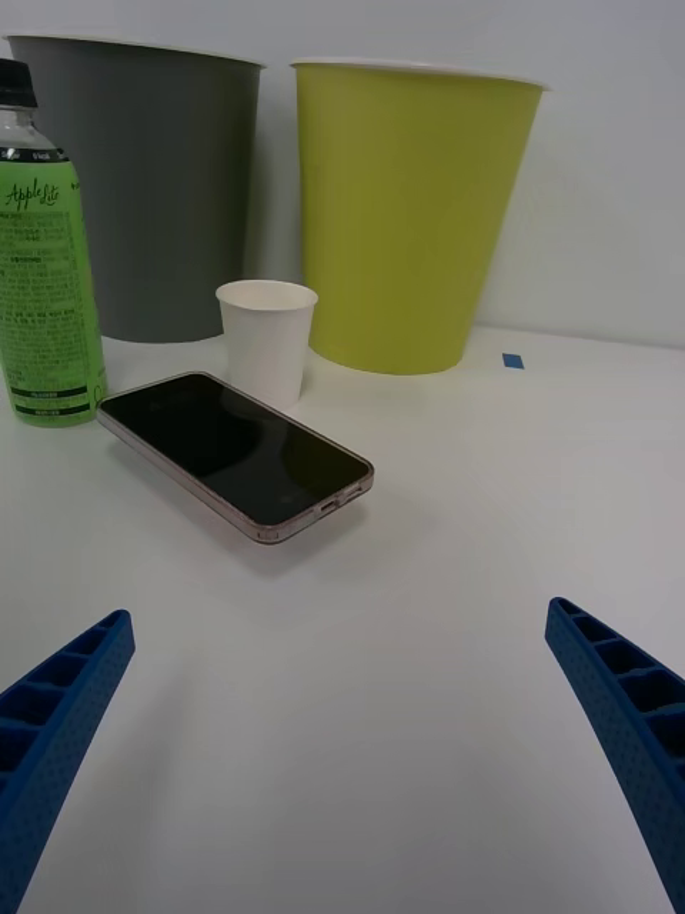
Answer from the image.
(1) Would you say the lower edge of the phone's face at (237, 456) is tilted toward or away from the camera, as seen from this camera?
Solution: toward
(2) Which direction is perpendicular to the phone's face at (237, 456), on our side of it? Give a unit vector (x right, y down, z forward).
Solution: (0.07, -0.84, -0.53)
